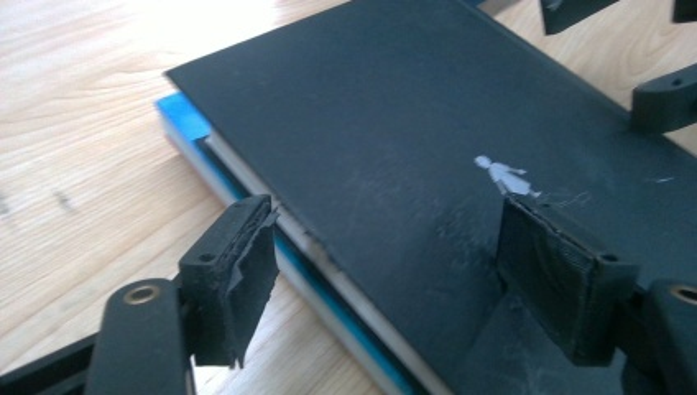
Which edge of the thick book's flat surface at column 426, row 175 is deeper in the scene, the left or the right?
Right
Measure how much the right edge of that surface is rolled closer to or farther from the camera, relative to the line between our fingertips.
Farther by 5°
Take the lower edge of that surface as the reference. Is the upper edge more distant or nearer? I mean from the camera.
More distant
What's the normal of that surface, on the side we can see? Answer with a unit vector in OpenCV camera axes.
(0.09, -0.48, -0.87)
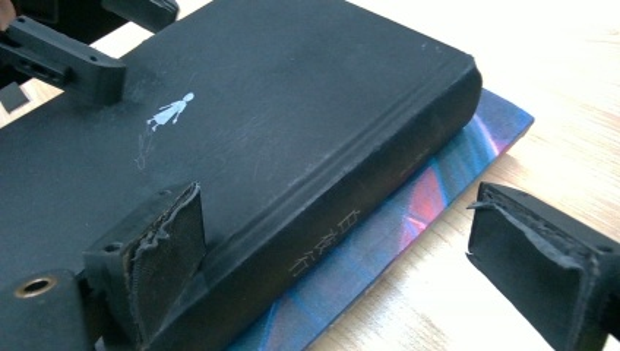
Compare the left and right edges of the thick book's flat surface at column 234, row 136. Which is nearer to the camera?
Right
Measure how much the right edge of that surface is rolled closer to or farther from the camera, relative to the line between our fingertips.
Closer by 10°
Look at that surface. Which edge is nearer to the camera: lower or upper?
Lower
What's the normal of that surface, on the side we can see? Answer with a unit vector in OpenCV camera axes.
(-0.15, -0.51, -0.85)
